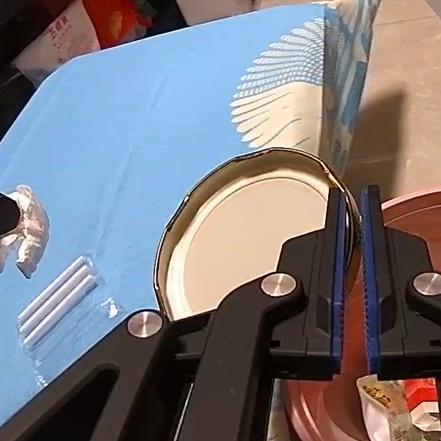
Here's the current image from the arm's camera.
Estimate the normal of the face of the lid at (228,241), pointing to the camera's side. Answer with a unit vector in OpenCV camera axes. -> (-0.50, -0.45, -0.74)
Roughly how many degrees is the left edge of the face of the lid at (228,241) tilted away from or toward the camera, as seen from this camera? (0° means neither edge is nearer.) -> 33 degrees away from the camera
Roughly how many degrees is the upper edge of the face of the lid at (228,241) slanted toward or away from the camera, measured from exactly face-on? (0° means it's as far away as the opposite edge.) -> 28 degrees away from the camera
